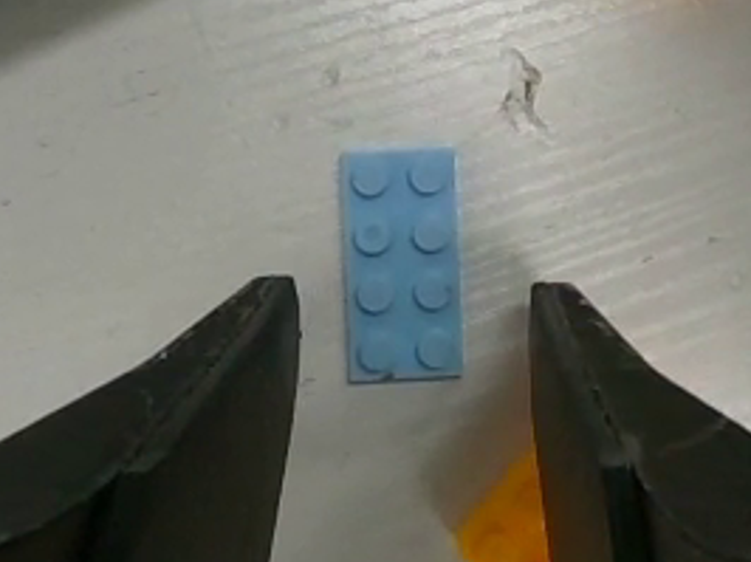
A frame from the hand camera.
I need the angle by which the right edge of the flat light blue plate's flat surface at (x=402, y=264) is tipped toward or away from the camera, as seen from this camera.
2 degrees away from the camera

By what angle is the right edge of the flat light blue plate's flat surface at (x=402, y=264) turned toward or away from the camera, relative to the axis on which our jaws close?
6 degrees away from the camera

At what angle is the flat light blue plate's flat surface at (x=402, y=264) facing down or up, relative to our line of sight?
0 degrees

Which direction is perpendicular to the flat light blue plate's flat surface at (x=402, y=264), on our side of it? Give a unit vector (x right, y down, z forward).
[0.01, 0.02, -1.00]

